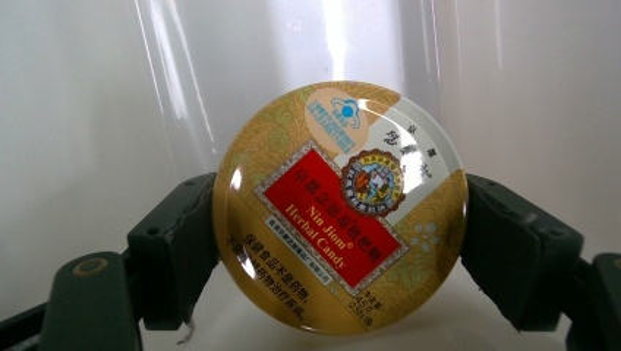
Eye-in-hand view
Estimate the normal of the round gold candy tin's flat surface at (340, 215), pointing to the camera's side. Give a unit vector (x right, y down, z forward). [0.02, 0.12, -0.99]
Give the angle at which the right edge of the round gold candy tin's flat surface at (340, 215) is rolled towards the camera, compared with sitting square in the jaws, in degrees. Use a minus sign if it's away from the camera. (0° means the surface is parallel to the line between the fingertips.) -1
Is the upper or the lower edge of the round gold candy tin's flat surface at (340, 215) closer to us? The upper edge
